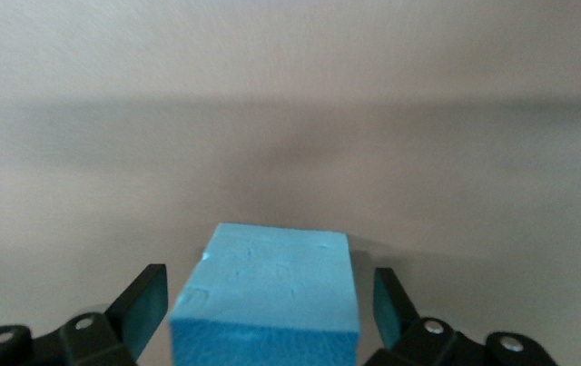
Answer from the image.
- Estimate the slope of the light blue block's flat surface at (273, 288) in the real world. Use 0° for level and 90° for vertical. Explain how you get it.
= Normal (right, down, forward): (0.06, -0.90, -0.43)
Up: (-0.06, 0.34, -0.94)
Result: 85°.
